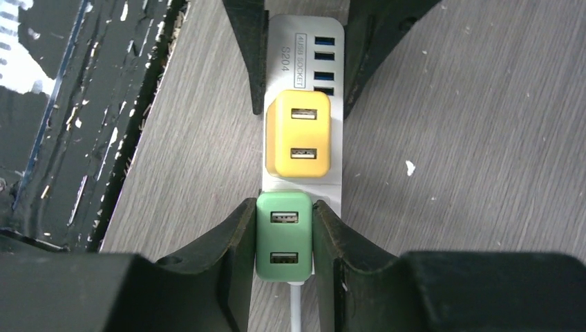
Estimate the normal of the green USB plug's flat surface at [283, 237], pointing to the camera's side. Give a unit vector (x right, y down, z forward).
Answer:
[0.06, -0.06, -1.00]
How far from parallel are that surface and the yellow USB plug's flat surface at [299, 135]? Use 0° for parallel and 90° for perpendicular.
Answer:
6 degrees
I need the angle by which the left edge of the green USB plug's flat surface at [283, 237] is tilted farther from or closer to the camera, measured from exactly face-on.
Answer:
Closer by 2 degrees
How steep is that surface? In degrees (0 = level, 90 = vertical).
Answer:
5 degrees
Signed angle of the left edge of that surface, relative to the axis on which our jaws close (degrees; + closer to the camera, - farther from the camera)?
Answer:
3
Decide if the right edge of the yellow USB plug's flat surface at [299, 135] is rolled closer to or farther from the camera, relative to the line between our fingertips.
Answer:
Farther
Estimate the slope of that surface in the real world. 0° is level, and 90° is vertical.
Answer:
10 degrees
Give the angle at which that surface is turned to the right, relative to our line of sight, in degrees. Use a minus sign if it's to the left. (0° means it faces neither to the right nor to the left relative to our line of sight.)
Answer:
10
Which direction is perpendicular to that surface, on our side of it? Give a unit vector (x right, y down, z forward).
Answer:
[0.16, -0.02, -0.99]
